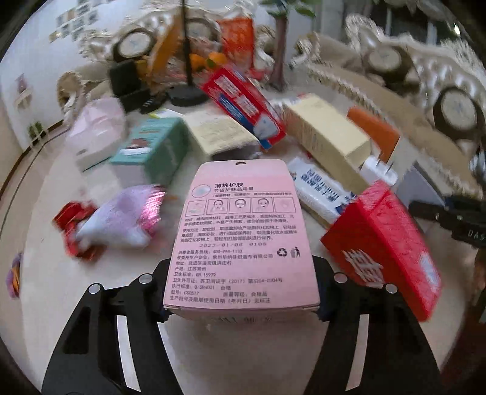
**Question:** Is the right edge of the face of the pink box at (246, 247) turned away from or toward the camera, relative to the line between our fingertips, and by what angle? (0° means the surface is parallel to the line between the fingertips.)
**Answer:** 3 degrees toward

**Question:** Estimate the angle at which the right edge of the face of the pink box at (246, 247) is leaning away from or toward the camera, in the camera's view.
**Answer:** 2 degrees toward

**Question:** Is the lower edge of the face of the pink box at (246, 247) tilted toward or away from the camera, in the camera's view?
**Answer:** toward

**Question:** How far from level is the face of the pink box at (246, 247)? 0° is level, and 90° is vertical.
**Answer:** 5 degrees

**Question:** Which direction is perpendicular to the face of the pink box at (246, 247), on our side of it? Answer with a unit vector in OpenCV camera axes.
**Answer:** [-0.04, -0.69, -0.72]

